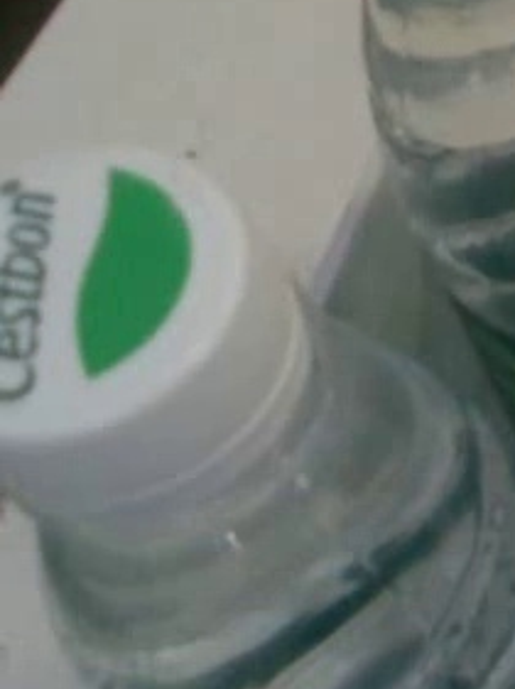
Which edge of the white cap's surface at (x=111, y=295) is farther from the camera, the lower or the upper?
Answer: The upper edge
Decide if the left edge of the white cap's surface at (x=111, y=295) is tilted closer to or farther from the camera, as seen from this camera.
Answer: Farther from the camera
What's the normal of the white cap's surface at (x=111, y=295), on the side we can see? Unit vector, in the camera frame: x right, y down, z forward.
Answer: (-0.29, -0.49, -0.82)
